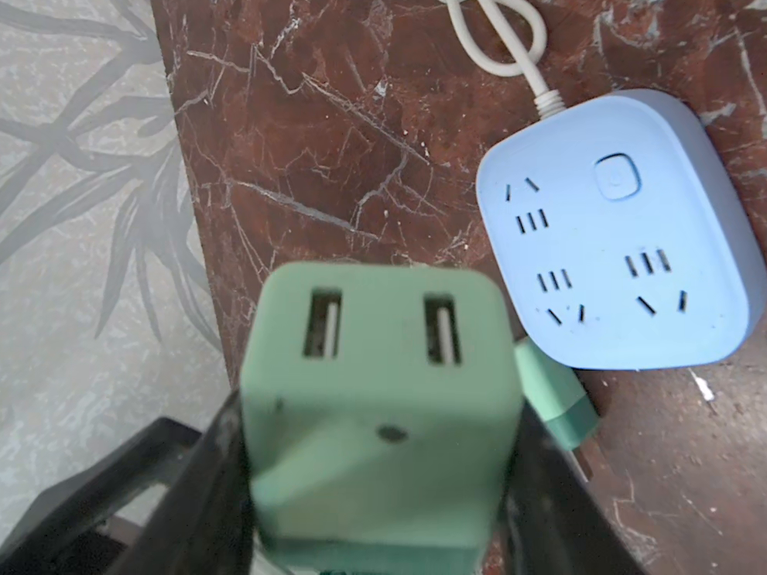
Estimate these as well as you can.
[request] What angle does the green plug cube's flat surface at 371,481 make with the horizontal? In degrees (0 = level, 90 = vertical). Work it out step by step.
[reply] Normal (right, down, forward): [-0.02, 0.64, -0.77]
Up: [-0.74, 0.31, -0.60]
Result: 48 degrees
